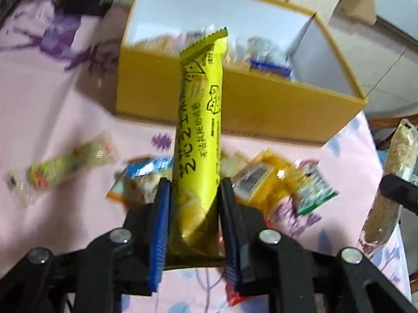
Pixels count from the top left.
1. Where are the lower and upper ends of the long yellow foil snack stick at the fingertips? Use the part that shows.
(192, 268) and (204, 27)
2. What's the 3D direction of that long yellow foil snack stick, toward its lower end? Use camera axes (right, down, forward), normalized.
x=-0.03, y=0.93, z=-0.37
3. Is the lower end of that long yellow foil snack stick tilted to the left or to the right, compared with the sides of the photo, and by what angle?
Left by 3 degrees.
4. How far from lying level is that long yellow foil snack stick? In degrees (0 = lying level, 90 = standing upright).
9 degrees.
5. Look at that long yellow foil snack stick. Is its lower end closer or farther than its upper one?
Closer.
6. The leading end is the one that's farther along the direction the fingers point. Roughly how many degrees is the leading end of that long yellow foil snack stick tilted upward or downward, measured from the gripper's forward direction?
Up by 45 degrees.
